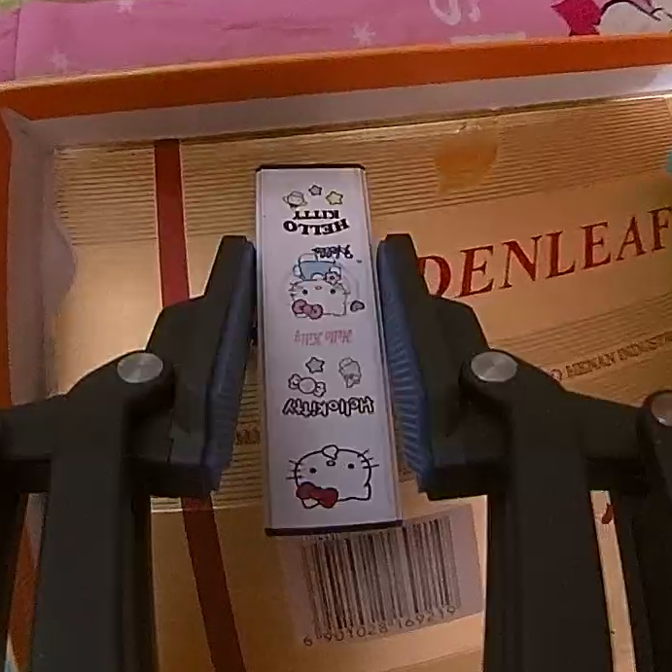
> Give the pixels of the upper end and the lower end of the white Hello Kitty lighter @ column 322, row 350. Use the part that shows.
column 312, row 163 and column 333, row 533
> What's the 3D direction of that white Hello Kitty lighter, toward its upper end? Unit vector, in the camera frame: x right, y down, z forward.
x=-0.06, y=-0.97, z=0.22
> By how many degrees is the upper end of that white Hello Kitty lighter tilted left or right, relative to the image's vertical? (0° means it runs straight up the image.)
Left by 3 degrees.
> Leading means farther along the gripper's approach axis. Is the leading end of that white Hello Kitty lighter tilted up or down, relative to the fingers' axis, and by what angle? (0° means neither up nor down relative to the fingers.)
Up by 39 degrees.
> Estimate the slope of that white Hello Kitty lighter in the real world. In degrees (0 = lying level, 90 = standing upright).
6 degrees.
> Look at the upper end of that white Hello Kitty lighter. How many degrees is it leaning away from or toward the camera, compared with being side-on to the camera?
Away by 13 degrees.
